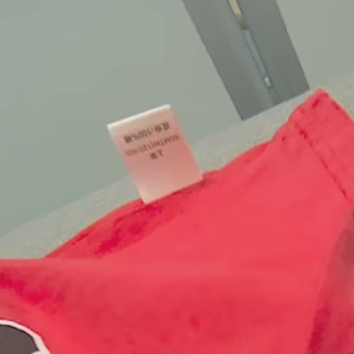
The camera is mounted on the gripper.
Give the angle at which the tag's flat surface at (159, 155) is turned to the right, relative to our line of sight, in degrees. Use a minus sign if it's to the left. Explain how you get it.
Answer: Normal (right, down, forward): (0.06, 0.47, -0.88)
Result: 3
